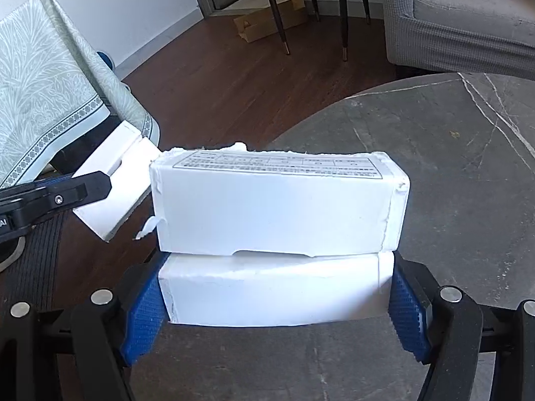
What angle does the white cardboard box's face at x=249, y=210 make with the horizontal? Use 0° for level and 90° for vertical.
56 deg.
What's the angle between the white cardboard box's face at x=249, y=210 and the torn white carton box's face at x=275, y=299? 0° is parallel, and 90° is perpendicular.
5 deg.
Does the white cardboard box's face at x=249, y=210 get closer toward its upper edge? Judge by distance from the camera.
Yep.
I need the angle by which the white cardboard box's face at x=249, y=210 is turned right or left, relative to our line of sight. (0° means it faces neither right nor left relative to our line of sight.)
Left by 10 deg.
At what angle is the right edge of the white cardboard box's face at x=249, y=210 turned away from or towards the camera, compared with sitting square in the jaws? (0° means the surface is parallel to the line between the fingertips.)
Towards by 5 deg.
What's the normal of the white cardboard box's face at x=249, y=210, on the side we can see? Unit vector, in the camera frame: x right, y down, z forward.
[-0.10, 0.36, -0.93]
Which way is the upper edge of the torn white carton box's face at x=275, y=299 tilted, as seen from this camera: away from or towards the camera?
Towards.
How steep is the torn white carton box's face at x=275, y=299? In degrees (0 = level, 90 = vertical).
58 deg.
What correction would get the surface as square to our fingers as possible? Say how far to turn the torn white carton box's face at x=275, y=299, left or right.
Turn it left by 1 deg.
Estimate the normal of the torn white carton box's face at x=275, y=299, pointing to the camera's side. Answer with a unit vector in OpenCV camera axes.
[-0.01, 0.38, -0.93]
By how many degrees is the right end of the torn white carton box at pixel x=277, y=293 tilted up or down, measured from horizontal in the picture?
Up by 3 deg.
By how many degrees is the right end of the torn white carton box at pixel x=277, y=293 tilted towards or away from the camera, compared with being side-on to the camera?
Towards by 1 deg.
